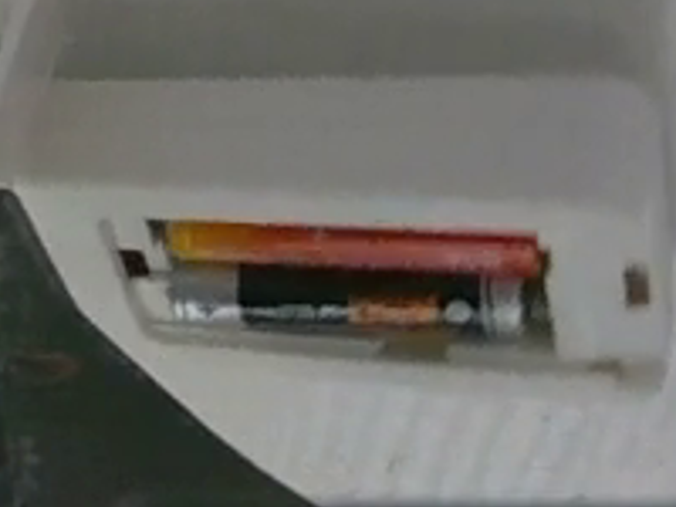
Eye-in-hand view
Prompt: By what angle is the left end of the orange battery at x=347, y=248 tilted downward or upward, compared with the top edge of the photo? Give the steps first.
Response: Ends: left x=163, y=241; right x=542, y=256
Result: upward by 2 degrees

